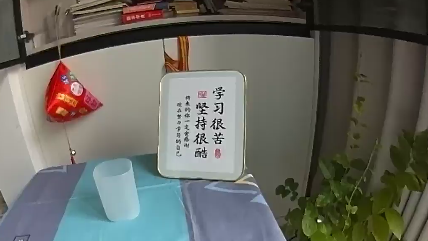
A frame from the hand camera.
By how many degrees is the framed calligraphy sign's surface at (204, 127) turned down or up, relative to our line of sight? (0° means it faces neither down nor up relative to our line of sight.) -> Up by 6 degrees
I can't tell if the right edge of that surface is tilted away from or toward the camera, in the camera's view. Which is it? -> Toward the camera
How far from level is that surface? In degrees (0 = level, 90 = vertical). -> 65 degrees
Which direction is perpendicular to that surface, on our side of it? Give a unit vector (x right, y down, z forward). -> [-0.16, -0.13, -0.98]
